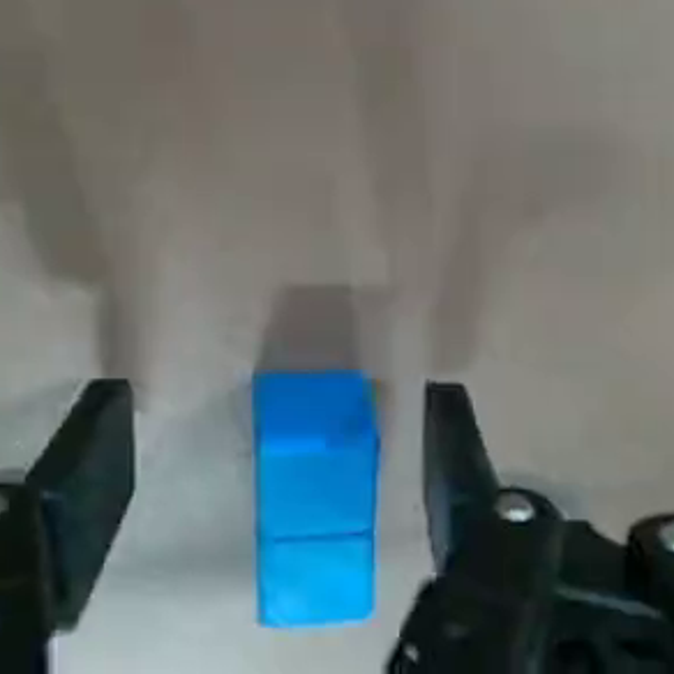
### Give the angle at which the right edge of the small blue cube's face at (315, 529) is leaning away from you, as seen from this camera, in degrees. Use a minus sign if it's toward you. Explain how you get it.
Normal (right, down, forward): (0.07, 0.49, -0.87)
Result: 3

